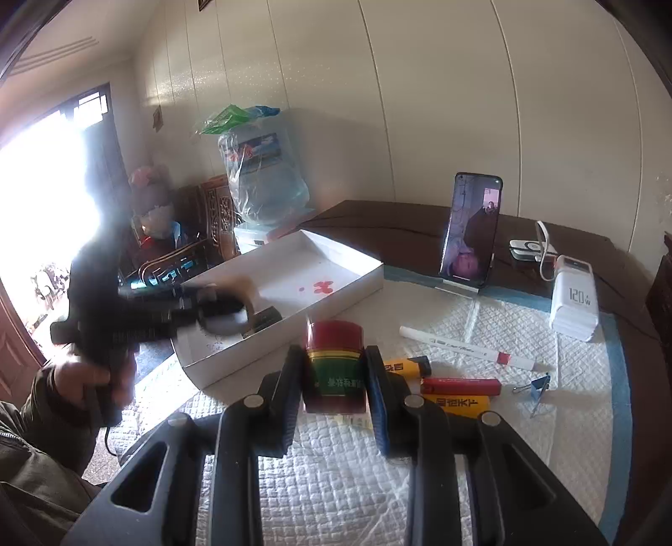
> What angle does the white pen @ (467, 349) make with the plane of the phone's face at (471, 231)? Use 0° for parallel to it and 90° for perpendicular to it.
7°.
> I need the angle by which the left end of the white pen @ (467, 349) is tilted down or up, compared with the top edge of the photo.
15° up.
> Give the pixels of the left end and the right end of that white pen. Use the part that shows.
(399, 329) and (533, 366)
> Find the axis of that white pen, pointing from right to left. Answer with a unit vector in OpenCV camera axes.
x=-0.81, y=-0.18, z=0.56
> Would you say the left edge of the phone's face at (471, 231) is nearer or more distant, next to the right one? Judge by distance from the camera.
More distant.
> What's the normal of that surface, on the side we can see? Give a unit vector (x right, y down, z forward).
x=-0.66, y=-0.02, z=-0.75
